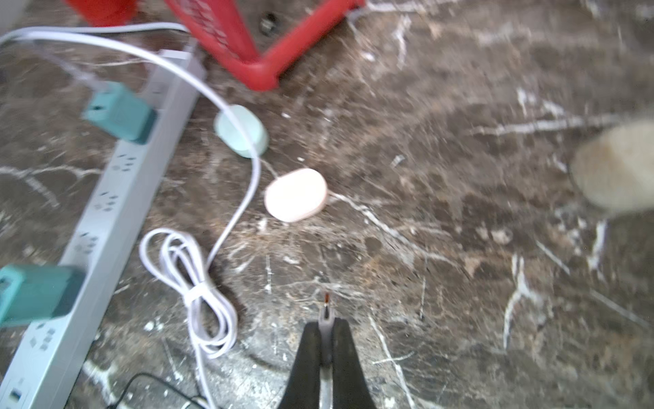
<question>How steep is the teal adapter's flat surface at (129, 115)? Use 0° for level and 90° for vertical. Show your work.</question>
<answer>Normal (right, down, forward): (0.95, 0.21, -0.22)
Up: (-0.15, -0.26, -0.95)
Result: 89°</answer>
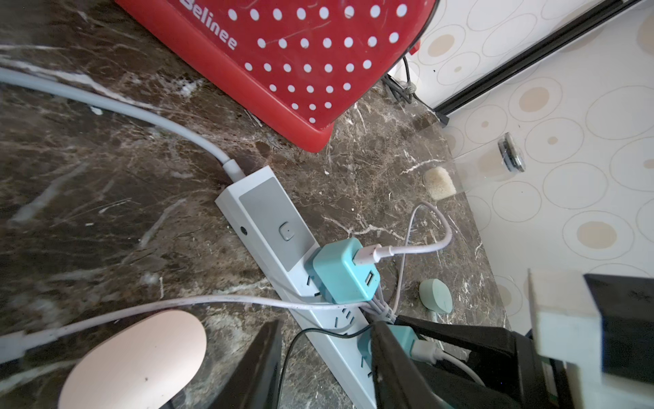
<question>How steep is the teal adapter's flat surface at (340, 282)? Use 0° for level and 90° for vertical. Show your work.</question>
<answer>Normal (right, down, forward): (-0.38, 0.45, -0.81)
Up: (0.65, -0.31, -0.69)
Result: 80°</answer>
